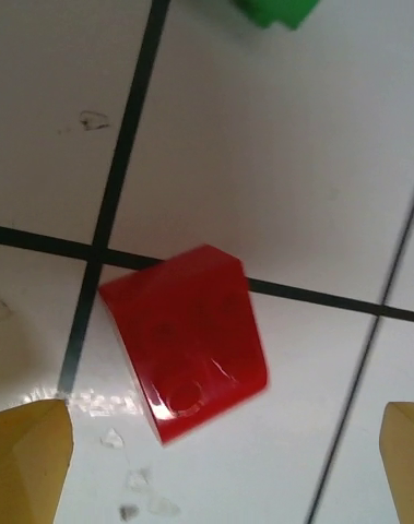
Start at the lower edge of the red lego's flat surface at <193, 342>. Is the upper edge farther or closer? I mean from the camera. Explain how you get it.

Normal (right, down, forward): (0.36, 0.19, -0.91)
Result: Closer.

